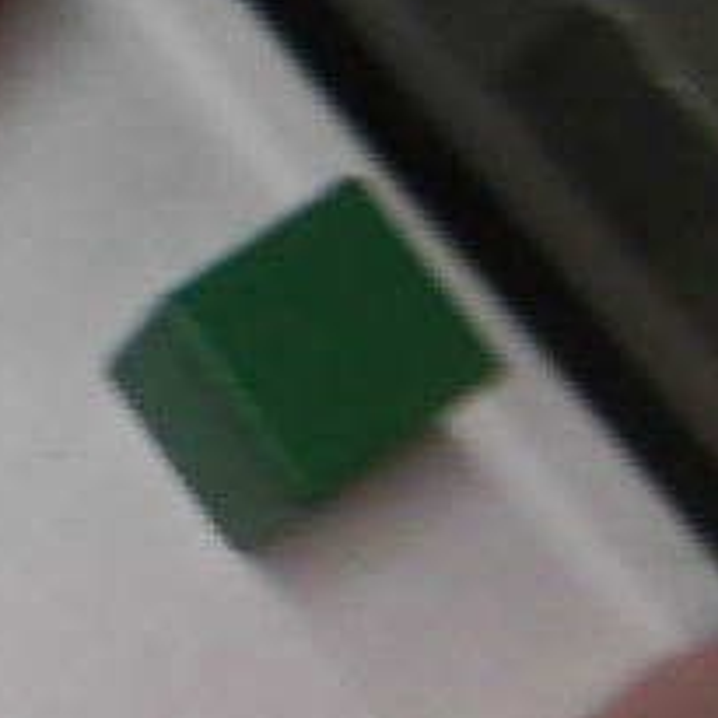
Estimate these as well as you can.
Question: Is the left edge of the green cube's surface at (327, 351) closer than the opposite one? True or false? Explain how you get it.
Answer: Normal (right, down, forward): x=0.30, y=-0.24, z=-0.92
Result: True.

